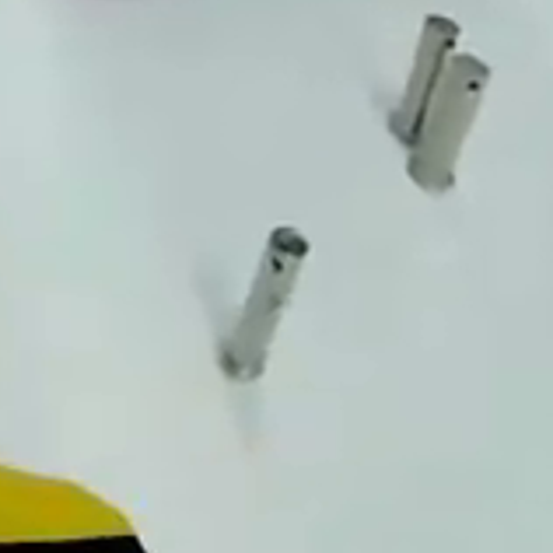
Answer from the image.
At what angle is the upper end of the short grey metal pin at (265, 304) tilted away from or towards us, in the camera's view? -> Towards by 48 degrees.
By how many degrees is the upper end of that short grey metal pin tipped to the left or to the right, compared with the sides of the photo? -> Right by 22 degrees.
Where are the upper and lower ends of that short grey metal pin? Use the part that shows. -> (293, 229) and (234, 377)
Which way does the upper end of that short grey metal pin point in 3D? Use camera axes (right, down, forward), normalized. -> (0.25, -0.66, -0.71)
